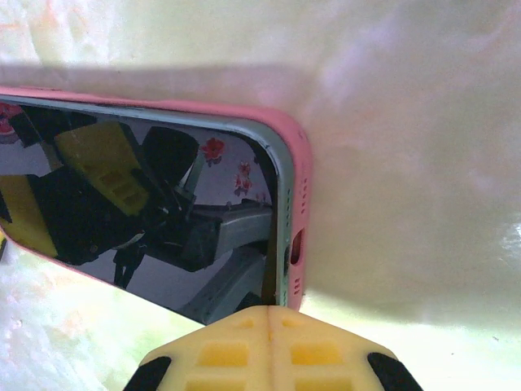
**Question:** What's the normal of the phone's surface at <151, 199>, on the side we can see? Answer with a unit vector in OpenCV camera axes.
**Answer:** [-0.43, 0.36, -0.83]

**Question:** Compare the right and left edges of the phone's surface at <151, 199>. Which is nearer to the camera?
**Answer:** the right edge

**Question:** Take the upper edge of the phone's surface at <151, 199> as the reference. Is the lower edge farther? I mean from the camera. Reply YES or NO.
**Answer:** YES

